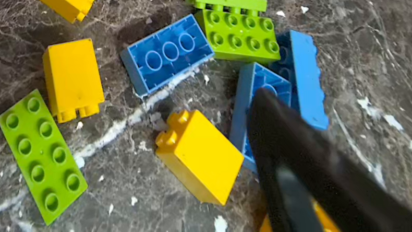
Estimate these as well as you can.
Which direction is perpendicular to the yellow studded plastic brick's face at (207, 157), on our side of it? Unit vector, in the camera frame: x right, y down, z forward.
(0.48, -0.13, -0.87)
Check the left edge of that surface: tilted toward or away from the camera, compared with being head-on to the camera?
Toward the camera
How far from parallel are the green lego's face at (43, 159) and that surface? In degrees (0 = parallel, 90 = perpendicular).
2°
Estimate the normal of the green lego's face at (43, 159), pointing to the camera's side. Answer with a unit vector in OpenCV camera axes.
(0.47, -0.10, -0.88)
